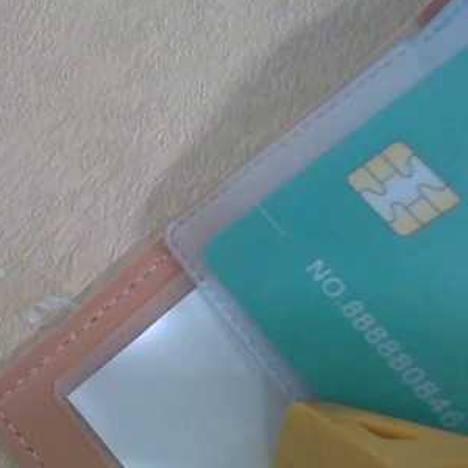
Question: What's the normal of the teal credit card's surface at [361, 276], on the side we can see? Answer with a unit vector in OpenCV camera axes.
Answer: (-0.01, -0.05, -1.00)

